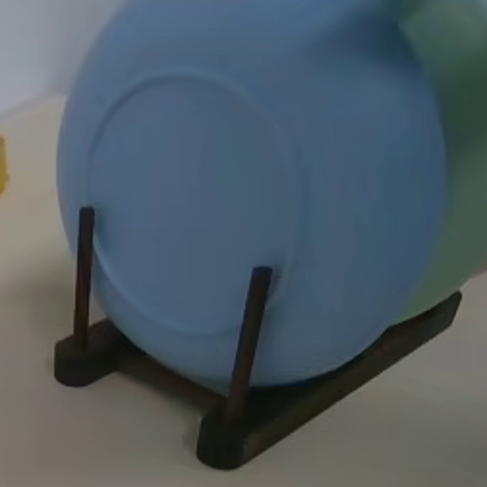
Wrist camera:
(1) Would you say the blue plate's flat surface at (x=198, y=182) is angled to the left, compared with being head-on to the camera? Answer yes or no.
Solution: yes
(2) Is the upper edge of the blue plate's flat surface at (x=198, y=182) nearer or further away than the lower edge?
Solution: nearer
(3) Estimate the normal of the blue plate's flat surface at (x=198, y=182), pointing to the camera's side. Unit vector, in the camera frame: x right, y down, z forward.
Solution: [-0.51, 0.27, -0.82]
